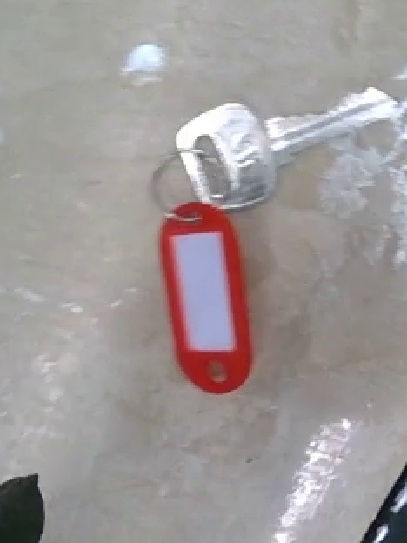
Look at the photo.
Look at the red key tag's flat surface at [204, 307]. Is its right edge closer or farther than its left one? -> closer
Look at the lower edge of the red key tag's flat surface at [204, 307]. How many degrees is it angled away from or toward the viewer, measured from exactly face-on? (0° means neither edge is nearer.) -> 11° away
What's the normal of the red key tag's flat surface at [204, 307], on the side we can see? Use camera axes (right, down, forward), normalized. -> (-0.31, 0.14, -0.94)
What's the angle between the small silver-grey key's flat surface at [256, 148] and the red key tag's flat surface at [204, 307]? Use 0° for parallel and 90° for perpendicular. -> 15°
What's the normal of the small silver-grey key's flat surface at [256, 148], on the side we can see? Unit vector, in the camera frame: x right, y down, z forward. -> (-0.06, 0.14, -0.99)
